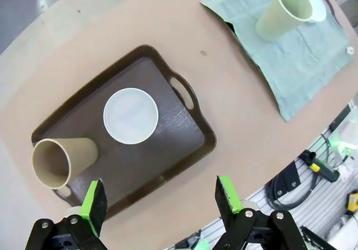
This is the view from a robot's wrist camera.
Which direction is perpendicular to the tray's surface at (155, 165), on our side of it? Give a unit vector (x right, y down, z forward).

x=0.03, y=0.02, z=-1.00

